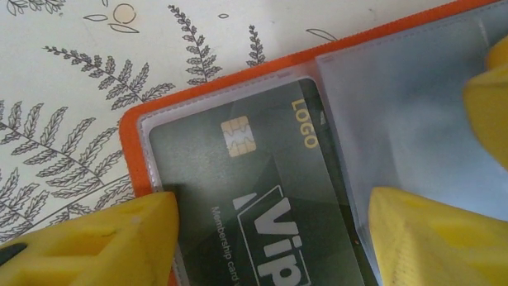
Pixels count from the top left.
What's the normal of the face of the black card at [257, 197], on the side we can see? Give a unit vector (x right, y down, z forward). (-0.09, 0.05, -0.99)
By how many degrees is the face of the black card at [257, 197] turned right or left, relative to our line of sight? 5° left.
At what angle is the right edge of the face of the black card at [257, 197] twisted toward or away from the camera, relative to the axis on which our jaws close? 2° toward.
